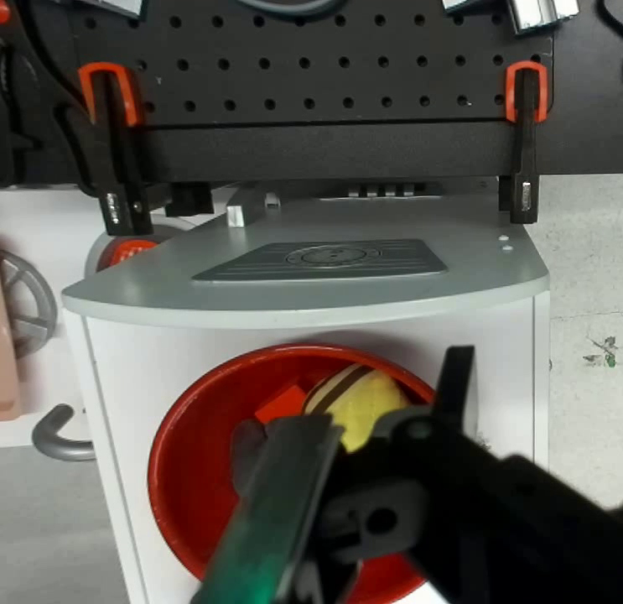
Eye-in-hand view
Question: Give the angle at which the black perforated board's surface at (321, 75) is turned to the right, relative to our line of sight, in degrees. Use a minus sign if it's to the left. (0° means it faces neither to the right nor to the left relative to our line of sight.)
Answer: -13

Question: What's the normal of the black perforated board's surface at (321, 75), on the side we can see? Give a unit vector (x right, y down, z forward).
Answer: (-0.24, 0.29, -0.93)

